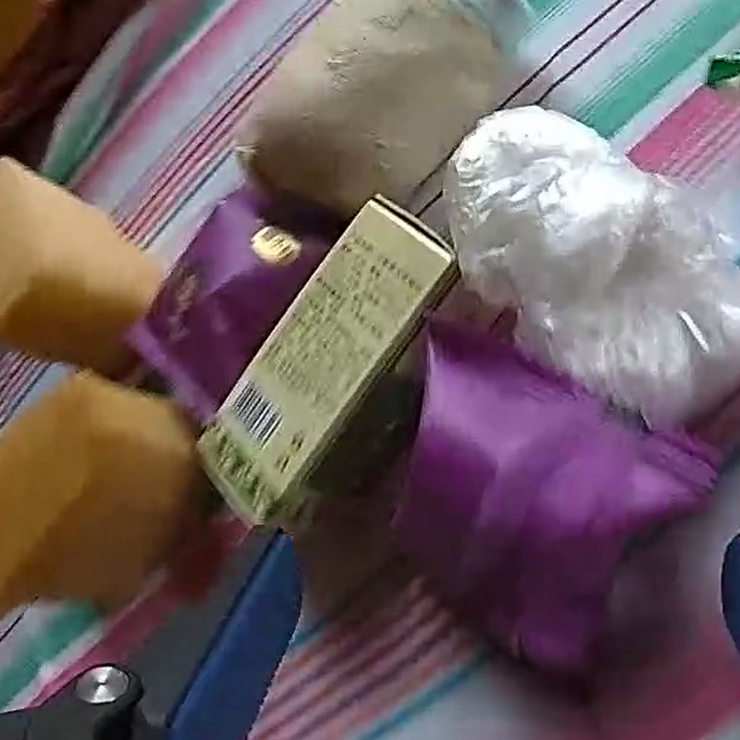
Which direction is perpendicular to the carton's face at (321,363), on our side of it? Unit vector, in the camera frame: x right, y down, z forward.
(-0.55, -0.25, -0.80)
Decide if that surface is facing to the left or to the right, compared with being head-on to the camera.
To the left.
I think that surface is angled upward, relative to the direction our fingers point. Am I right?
Yes.
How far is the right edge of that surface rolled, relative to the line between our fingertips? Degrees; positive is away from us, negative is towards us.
-24
